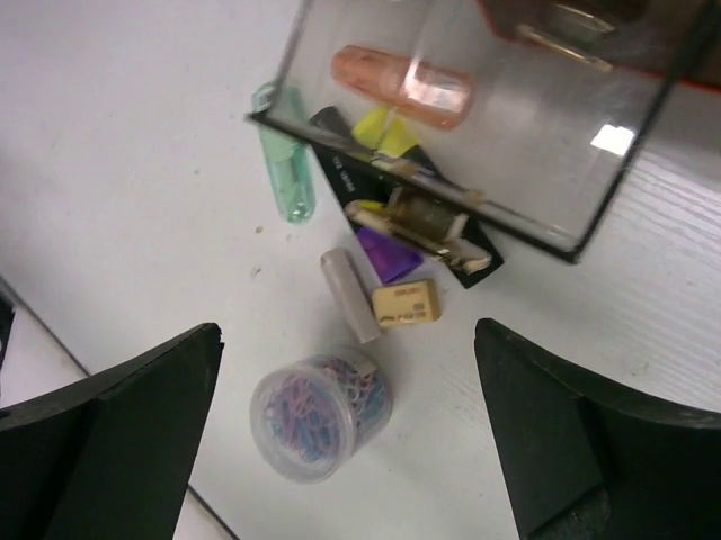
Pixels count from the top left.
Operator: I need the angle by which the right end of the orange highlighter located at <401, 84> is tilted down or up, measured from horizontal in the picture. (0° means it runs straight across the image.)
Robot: Down by 20 deg
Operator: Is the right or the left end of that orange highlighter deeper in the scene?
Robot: The left end
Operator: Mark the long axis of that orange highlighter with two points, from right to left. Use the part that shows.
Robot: <468, 109> and <332, 59>
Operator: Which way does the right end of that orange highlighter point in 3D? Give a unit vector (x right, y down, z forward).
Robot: x=0.75, y=0.48, z=-0.46
